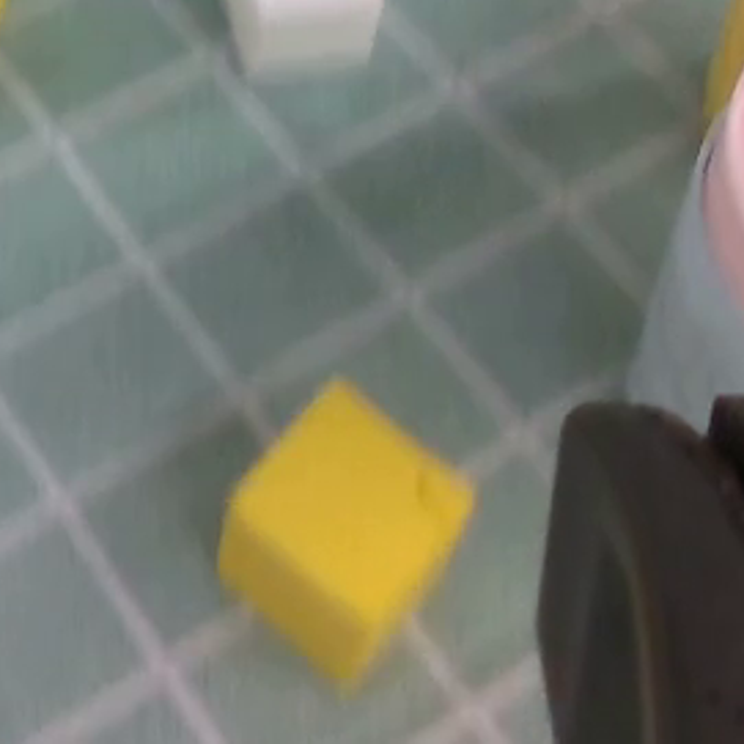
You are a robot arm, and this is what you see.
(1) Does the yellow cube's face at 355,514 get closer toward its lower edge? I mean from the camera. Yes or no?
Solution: yes
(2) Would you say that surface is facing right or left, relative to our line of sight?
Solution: right
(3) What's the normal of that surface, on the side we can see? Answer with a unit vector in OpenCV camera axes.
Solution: [0.14, -0.44, -0.88]
